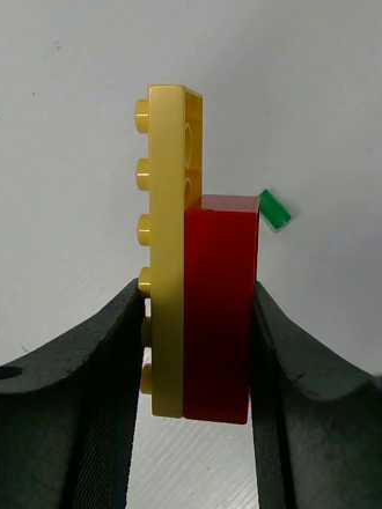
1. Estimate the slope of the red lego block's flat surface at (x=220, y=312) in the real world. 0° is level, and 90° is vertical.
20 deg.
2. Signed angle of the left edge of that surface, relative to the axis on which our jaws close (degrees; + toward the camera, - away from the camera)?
-3
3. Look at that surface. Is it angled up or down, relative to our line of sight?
Down.
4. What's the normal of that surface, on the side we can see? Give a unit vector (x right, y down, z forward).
[-0.12, 0.24, -0.96]
